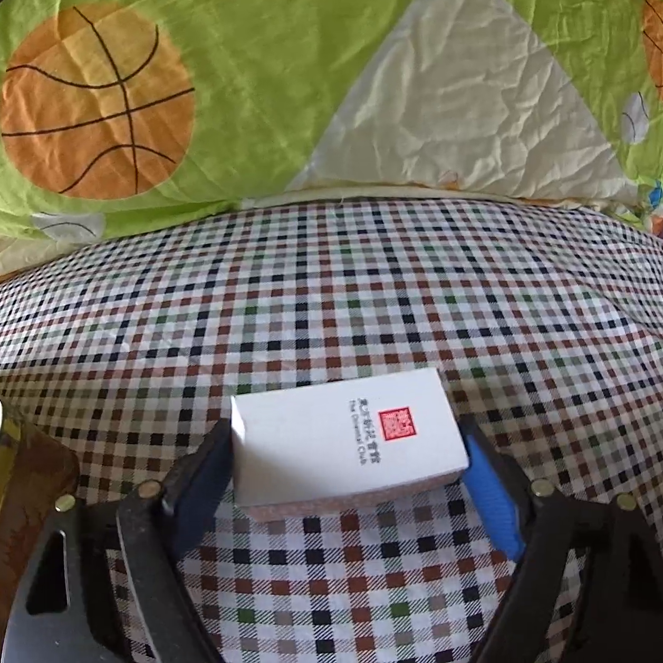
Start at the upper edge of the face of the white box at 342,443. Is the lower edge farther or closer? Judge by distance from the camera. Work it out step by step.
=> Normal (right, down, forward): (-0.06, -0.62, -0.78)
Result: Closer
